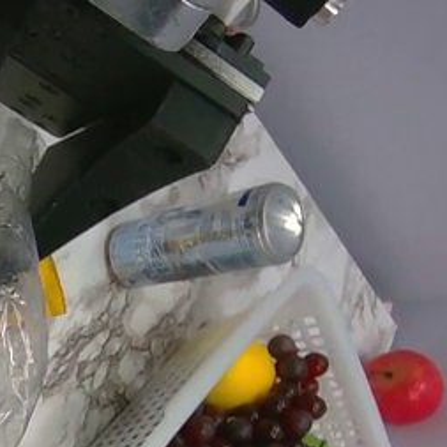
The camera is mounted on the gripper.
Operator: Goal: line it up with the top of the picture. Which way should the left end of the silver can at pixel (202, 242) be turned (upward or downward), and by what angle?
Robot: Turn it up by 12 degrees
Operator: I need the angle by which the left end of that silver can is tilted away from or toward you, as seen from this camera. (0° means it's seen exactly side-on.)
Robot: Away by 35 degrees
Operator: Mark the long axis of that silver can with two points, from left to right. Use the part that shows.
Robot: (108, 262) and (305, 220)
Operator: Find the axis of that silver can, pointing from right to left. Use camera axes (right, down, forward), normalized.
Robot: [-0.82, 0.16, 0.55]
